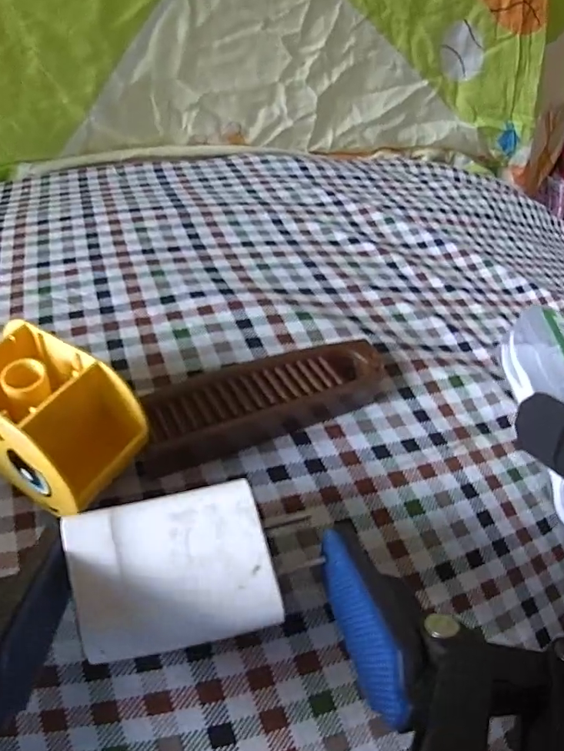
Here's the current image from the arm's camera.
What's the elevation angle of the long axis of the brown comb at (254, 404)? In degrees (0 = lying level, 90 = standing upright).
2 deg

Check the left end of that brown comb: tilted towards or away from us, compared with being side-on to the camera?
Towards

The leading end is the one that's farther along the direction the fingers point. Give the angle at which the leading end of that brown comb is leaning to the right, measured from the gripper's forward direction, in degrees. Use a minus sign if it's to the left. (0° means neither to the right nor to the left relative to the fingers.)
66

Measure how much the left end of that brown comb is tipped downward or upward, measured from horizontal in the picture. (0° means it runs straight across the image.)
Down by 19 deg

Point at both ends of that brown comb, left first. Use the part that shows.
(123, 448) and (384, 360)

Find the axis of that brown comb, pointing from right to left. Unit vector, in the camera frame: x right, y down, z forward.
x=-0.81, y=0.26, z=-0.52

